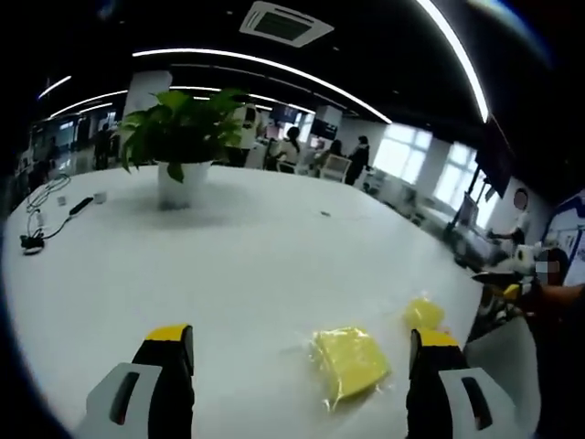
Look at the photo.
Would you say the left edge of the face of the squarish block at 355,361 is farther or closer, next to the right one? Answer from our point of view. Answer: closer
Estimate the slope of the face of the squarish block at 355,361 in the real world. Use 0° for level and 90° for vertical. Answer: 2 degrees
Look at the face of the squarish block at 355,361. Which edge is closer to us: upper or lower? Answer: the lower edge
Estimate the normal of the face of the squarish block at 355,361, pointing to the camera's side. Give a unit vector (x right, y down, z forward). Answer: x=0.28, y=-0.88, z=-0.39
